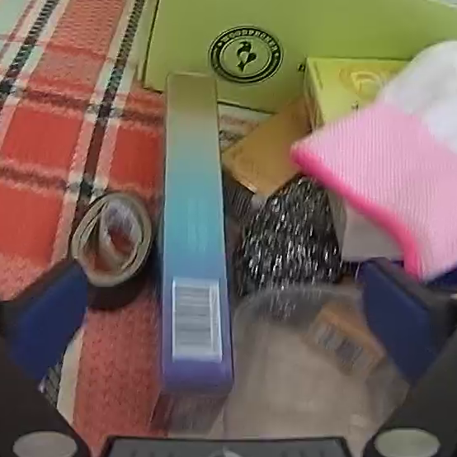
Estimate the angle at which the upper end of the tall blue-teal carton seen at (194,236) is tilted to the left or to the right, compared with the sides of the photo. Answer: to the left by 2°
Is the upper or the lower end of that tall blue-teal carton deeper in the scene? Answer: the upper end
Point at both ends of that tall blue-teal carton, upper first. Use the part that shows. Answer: (189,73) and (201,397)
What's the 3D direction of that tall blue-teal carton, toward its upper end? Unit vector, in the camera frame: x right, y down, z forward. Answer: (-0.07, -0.78, 0.62)
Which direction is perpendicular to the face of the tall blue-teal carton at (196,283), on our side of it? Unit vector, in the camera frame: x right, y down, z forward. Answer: (0.20, -0.60, -0.77)
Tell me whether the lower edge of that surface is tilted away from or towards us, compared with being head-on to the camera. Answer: towards us
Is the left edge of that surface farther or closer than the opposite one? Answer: closer
